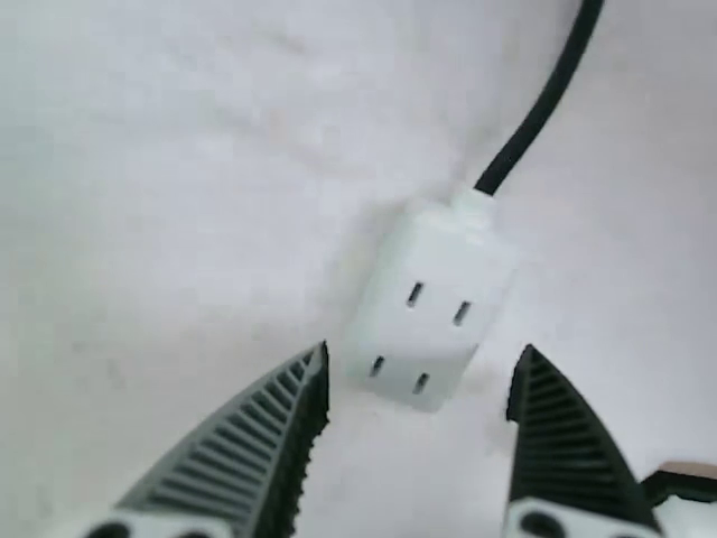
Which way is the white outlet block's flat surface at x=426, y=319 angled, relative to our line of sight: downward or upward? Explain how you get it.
Normal (right, down, forward): [-0.06, 0.39, -0.92]
Result: downward

